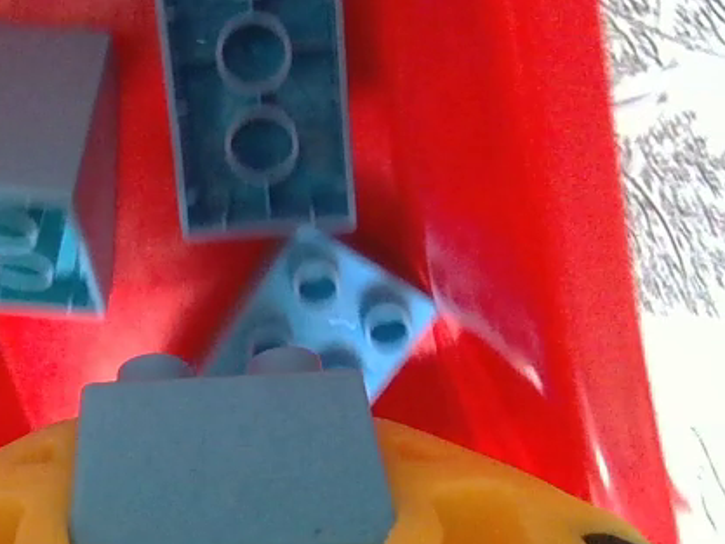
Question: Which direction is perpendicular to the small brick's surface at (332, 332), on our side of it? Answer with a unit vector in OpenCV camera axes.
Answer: (0.11, 0.28, -0.95)

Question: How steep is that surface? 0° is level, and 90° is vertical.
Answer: 5°

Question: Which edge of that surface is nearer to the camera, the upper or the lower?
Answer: Upper

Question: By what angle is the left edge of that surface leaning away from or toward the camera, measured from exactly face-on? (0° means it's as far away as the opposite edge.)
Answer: Toward by 4°

